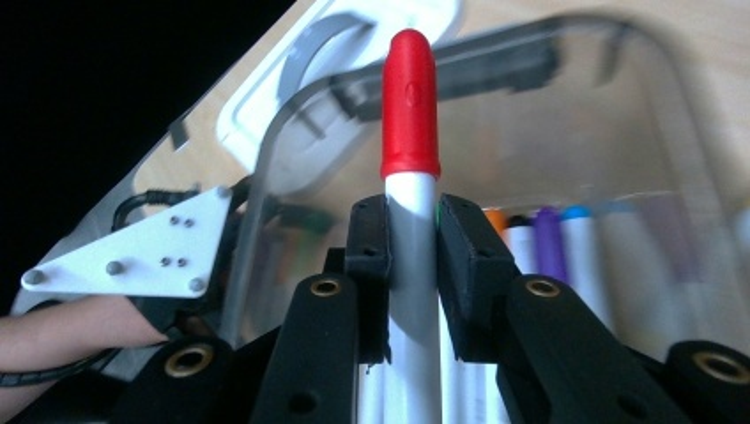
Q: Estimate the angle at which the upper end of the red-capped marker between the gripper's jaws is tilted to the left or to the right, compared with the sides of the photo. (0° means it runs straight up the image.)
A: 0 deg
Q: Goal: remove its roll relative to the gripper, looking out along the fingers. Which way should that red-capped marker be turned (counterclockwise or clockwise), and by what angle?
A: turn it 2 deg counterclockwise
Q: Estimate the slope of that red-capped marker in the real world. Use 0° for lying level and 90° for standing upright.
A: 8 deg
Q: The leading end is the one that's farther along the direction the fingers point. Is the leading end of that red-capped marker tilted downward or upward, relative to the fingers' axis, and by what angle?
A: 59 deg upward
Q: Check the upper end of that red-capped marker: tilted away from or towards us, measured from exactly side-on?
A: away from us
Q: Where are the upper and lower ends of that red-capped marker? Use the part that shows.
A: (410, 29) and (409, 178)
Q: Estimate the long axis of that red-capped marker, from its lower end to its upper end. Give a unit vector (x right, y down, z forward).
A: x=0.03, y=-0.97, z=0.23
